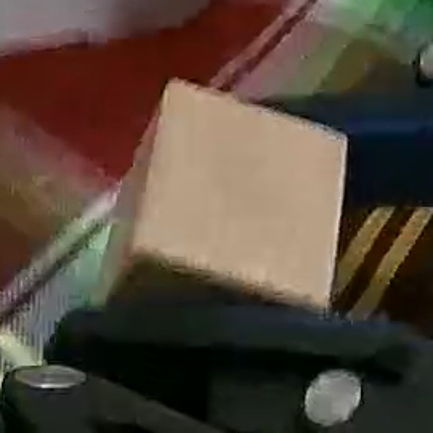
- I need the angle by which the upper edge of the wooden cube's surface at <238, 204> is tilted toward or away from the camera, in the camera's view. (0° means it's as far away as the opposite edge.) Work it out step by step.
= Normal (right, down, forward): (0.25, -0.54, -0.81)
Result: 34° away
